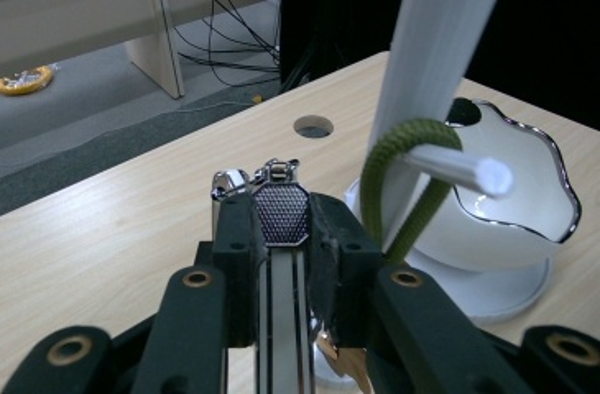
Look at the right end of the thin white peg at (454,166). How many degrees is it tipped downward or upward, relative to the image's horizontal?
Downward by 16°.
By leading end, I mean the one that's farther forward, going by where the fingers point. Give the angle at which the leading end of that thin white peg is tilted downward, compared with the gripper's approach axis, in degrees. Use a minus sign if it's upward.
5
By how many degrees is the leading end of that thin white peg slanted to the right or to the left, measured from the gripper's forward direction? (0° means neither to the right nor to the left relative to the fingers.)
To the right by 4°.
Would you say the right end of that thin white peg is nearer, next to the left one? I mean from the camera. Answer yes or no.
Yes.
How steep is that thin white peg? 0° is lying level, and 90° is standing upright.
33°.
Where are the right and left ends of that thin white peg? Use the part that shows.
(513,184) and (402,151)
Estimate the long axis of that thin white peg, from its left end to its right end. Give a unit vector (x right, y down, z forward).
x=0.06, y=0.22, z=-0.97
